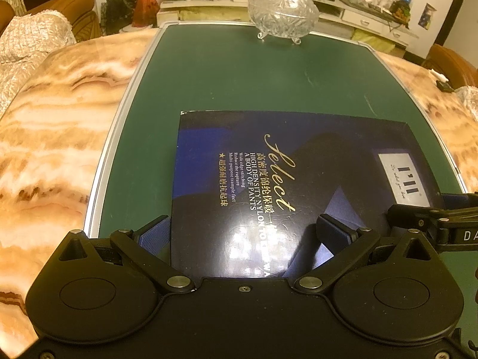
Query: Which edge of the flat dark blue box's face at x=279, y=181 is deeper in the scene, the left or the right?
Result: Right
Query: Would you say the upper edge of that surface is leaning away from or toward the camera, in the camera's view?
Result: Away
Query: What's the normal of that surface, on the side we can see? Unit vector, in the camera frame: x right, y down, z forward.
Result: [0.09, -0.47, -0.88]
